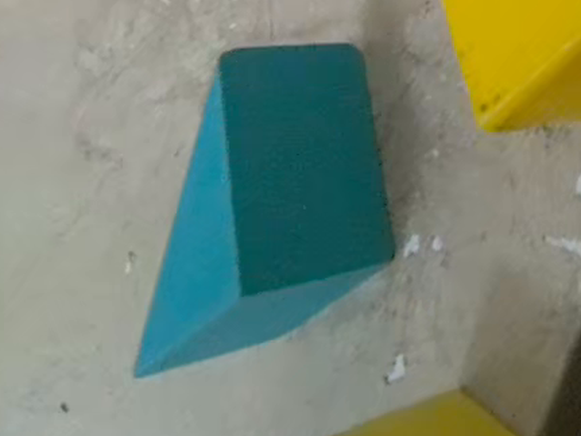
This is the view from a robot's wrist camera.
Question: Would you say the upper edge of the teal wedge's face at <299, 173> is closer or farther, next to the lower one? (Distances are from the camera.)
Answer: Farther

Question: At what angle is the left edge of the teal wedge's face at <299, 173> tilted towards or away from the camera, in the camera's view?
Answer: Towards by 28°

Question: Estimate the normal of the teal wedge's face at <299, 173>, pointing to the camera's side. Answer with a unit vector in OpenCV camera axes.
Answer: [0.44, -0.27, -0.85]

